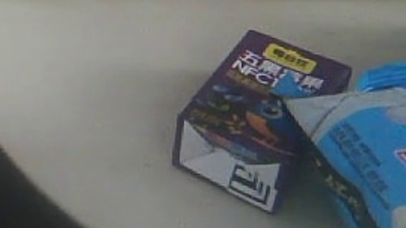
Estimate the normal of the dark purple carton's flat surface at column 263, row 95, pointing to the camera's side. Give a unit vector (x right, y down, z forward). (0.17, -0.73, -0.66)
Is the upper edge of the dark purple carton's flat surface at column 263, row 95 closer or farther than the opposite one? farther
